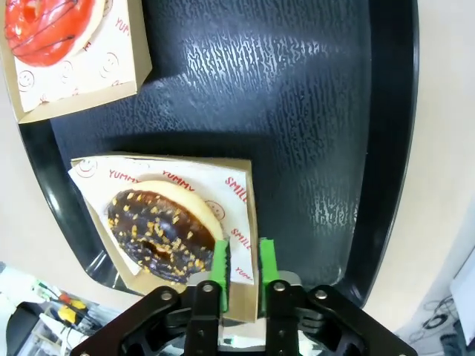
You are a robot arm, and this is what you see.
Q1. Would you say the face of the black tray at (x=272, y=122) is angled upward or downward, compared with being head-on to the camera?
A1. Downward

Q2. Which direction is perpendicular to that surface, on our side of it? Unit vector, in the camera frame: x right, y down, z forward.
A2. (-0.19, 0.49, -0.85)

